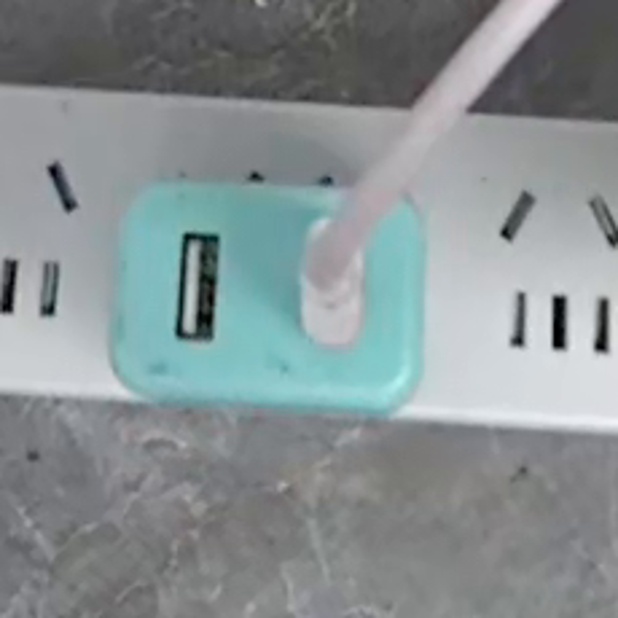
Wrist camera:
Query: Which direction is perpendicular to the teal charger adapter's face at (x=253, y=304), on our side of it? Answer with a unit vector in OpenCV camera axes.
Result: (0.00, -0.02, -1.00)
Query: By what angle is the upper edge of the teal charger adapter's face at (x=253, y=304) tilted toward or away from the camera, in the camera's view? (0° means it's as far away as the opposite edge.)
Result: away from the camera by 1 deg
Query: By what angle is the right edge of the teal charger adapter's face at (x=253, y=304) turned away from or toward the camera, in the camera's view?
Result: toward the camera by 2 deg
